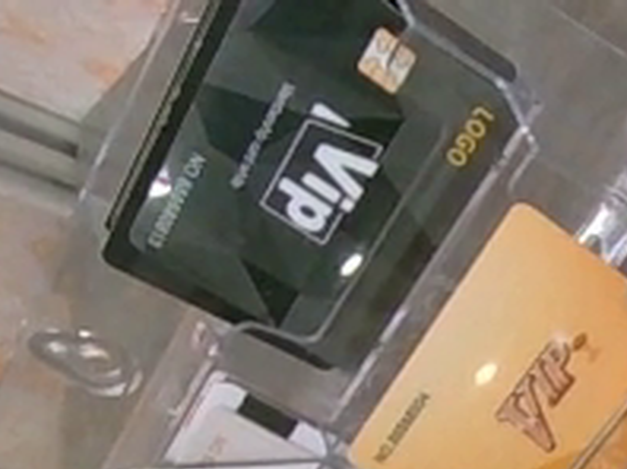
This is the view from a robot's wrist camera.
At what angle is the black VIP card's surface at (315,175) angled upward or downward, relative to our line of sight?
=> Downward by 20°
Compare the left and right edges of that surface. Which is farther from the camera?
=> The left edge
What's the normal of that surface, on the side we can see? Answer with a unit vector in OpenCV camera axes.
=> (-0.25, 0.36, -0.90)
